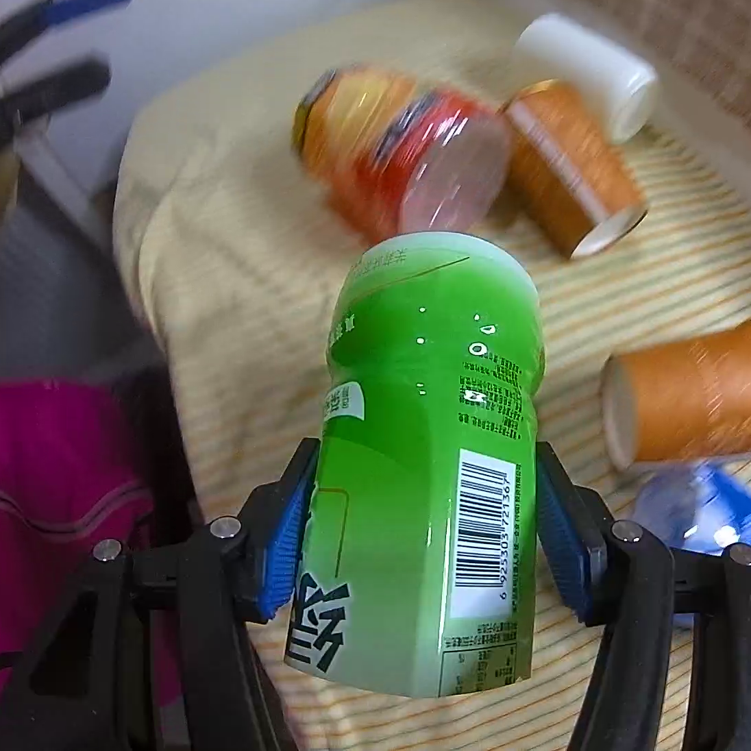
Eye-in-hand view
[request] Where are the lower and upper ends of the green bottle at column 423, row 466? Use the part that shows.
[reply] column 402, row 695 and column 442, row 232
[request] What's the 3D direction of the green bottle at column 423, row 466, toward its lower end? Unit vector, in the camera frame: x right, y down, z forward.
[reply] (-0.13, 0.90, -0.40)
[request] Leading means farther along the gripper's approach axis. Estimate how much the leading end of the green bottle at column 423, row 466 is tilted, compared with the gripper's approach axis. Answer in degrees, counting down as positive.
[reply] -45
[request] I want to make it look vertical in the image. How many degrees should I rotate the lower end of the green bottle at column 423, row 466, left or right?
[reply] turn it 5° right
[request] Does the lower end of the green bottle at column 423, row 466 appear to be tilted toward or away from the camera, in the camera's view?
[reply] toward
